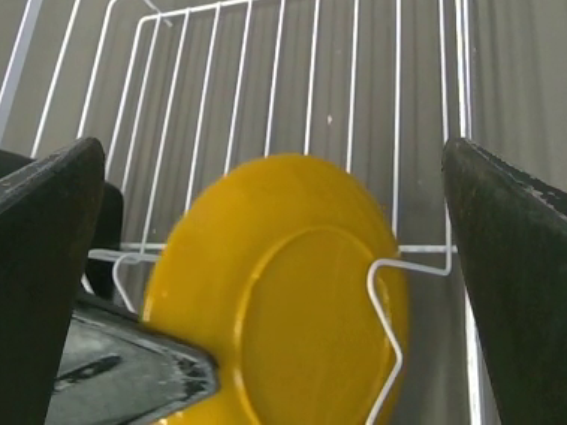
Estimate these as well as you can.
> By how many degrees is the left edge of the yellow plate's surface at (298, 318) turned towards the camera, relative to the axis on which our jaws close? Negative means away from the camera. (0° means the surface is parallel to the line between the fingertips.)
35
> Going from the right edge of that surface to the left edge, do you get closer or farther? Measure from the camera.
Closer
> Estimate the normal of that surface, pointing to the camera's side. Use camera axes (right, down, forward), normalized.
x=0.59, y=0.01, z=-0.81
